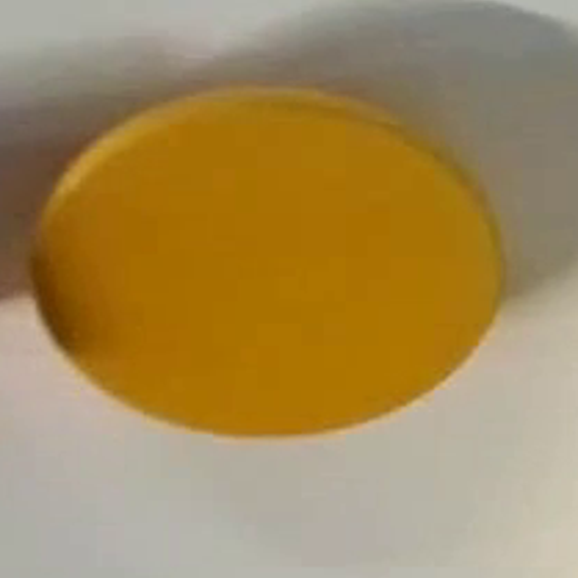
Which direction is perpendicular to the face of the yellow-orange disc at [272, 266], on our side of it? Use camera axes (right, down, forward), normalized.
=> x=0.05, y=0.54, z=-0.84
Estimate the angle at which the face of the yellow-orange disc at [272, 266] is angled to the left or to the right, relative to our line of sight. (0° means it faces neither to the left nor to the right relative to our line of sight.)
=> right by 3°
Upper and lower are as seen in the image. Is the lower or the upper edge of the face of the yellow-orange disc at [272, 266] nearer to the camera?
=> upper
